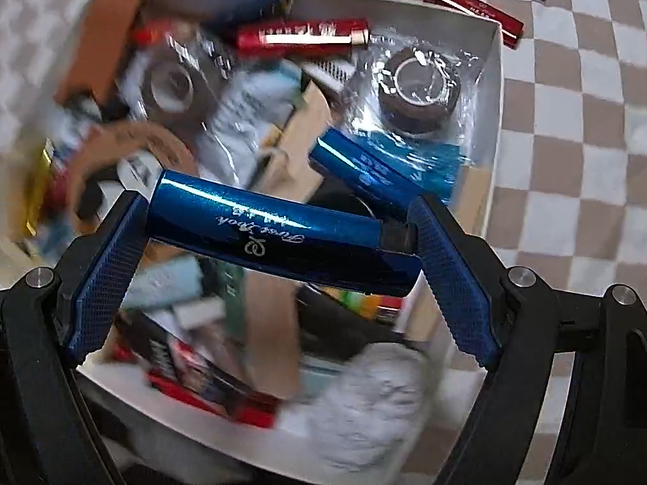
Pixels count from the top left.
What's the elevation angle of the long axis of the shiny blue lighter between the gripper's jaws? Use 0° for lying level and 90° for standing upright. 7°
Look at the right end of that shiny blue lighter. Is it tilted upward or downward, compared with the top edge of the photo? down
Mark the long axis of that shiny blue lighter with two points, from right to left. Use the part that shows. [420, 266] and [150, 201]
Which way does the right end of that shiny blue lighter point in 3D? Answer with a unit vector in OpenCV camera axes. [0.97, 0.23, 0.03]
